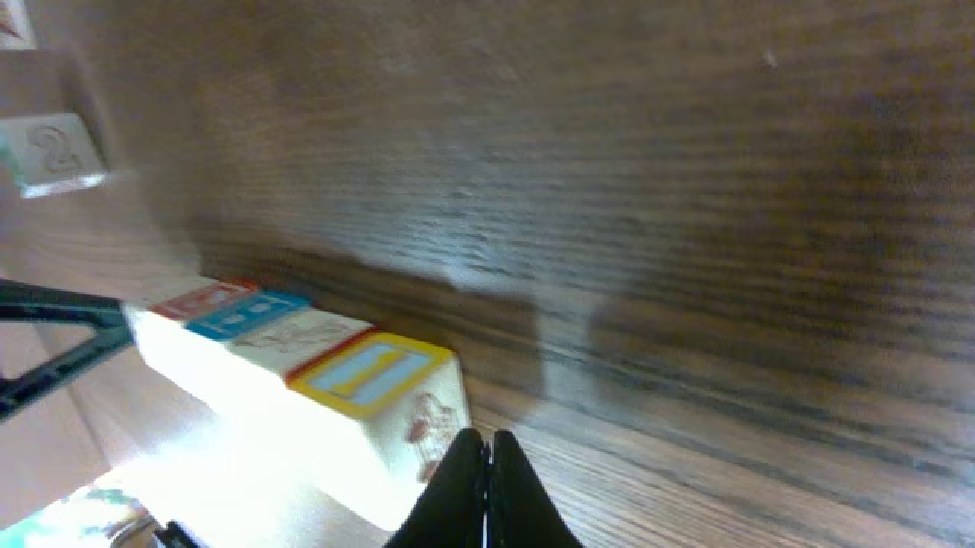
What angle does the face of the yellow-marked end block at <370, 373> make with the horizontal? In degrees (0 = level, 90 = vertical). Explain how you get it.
Normal (right, down, forward): x=-0.08, y=-0.93, z=-0.35
Up: x=-0.61, y=0.35, z=-0.71
Result: 88 degrees.

